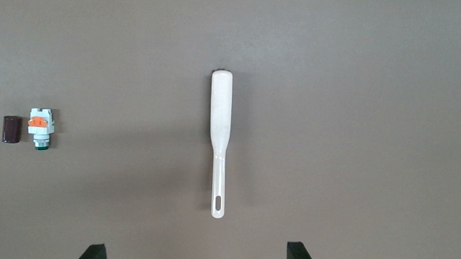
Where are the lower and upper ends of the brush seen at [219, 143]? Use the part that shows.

[218, 218] and [221, 69]

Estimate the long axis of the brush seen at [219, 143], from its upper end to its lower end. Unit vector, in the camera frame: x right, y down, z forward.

(-0.03, 0.99, 0.13)

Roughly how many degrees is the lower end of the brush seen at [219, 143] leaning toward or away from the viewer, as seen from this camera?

11 degrees away

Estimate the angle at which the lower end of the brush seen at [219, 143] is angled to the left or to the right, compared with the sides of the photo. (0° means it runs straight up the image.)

1 degree left

